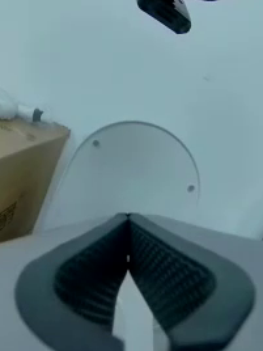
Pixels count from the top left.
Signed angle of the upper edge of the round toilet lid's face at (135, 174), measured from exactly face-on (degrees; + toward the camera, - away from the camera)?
13
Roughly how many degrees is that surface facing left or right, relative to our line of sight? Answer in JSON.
{"direction": "none", "degrees": 0}
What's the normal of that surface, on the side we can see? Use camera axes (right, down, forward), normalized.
x=-0.03, y=0.22, z=-0.97
